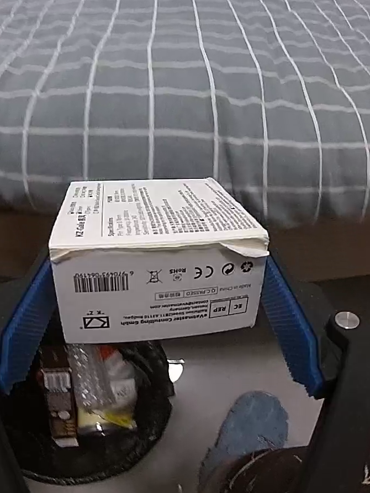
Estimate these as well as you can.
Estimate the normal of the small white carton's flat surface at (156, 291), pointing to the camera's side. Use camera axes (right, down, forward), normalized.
[0.23, 0.44, -0.87]

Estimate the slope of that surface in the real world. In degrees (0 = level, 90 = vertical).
55°

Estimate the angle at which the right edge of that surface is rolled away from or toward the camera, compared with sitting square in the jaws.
away from the camera by 10°

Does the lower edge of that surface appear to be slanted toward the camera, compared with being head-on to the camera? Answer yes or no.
no

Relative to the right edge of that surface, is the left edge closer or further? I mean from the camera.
closer

